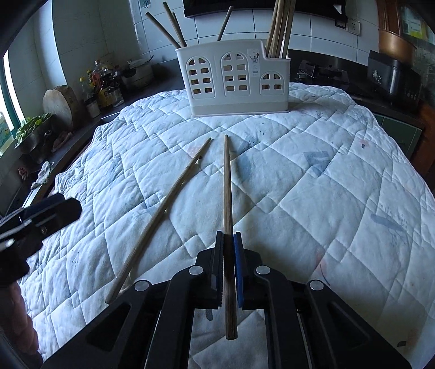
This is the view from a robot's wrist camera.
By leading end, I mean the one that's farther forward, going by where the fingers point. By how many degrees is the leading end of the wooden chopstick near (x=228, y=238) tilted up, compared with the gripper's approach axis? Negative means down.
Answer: 29
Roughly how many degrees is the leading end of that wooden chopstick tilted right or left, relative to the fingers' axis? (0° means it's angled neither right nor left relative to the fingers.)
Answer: 1° left.
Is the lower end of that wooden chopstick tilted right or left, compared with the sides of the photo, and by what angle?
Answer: 1° right.
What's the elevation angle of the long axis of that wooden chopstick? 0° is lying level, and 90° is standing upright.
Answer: 6°.
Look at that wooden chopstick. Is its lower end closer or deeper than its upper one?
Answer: Closer.
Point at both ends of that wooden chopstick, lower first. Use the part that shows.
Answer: (x=231, y=339) and (x=226, y=134)
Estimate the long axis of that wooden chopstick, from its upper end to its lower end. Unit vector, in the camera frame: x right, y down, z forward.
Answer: (-0.03, 0.65, -0.76)
